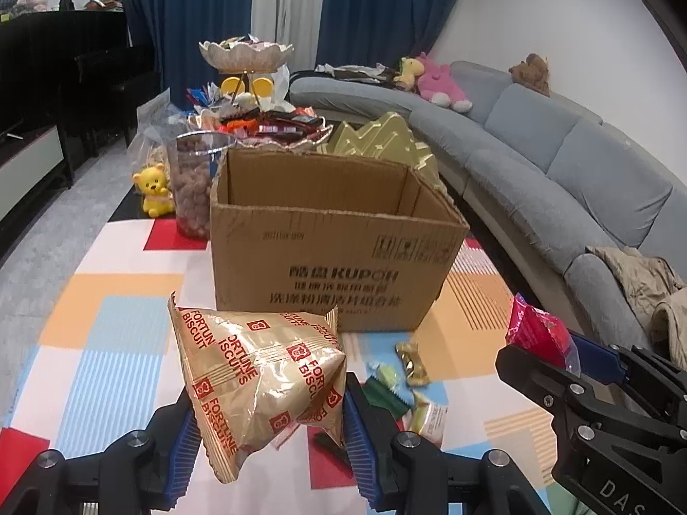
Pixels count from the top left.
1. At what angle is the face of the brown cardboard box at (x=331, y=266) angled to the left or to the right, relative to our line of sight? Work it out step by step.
Normal (right, down, forward): x=0.19, y=0.63, z=-0.76
Result: to the right by 12°
